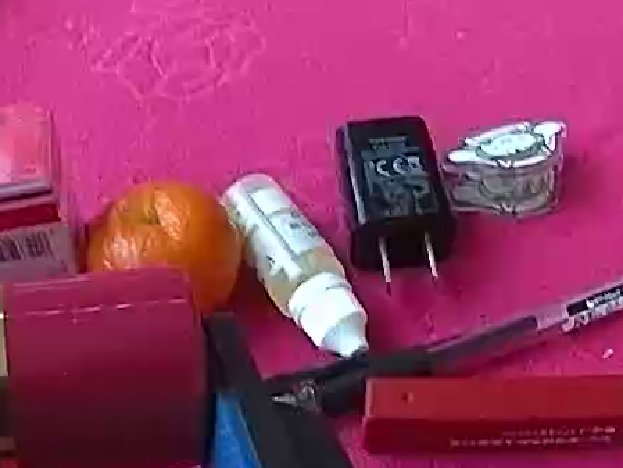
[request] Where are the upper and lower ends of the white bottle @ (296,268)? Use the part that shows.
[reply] (236,181) and (354,356)
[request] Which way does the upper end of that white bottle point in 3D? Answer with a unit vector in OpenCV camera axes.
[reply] x=-0.52, y=-0.72, z=0.46
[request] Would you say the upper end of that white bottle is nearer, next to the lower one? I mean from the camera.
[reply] No.
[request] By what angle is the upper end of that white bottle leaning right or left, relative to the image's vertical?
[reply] 34° left.
